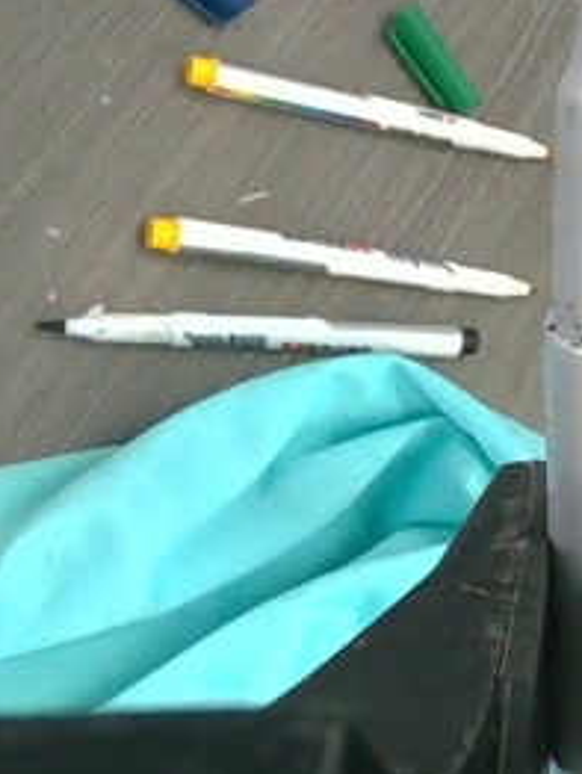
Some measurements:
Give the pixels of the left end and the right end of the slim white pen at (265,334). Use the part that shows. (36,324) and (477,342)
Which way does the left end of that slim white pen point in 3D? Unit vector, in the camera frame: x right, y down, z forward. (-0.92, -0.02, -0.38)
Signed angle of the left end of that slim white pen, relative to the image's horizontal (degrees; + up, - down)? 2
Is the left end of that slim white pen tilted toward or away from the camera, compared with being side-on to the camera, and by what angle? toward by 22 degrees
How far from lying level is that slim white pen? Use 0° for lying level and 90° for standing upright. 0 degrees
